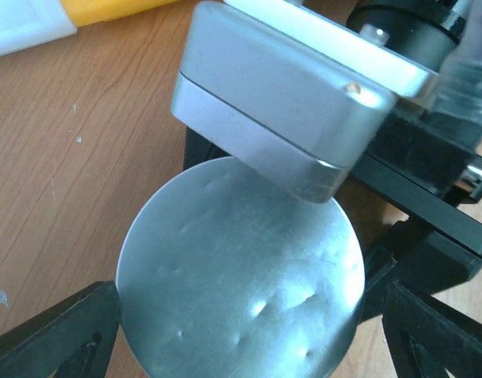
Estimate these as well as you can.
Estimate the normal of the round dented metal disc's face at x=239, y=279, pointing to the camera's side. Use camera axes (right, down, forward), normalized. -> (-0.03, -0.26, -0.97)
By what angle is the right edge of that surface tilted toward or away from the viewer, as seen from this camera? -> 2 degrees toward the viewer
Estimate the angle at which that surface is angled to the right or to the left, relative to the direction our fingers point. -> 0 degrees
